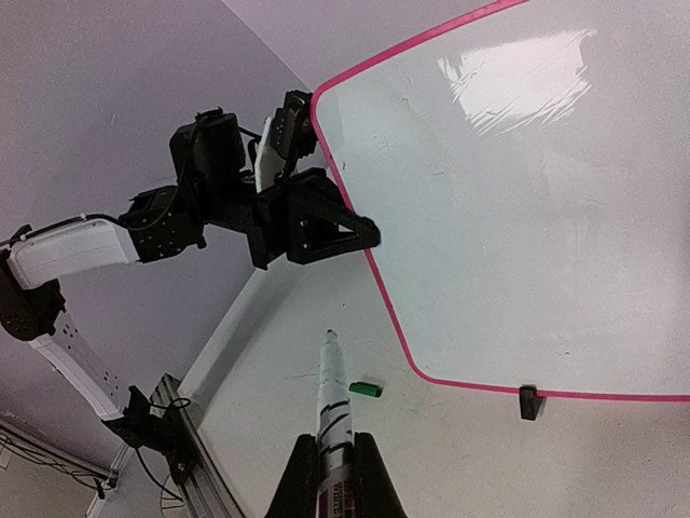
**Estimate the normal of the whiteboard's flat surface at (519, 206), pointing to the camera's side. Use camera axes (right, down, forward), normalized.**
x=-0.59, y=0.54, z=-0.60

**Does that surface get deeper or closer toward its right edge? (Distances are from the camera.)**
Closer

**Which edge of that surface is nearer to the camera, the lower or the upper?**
The upper edge

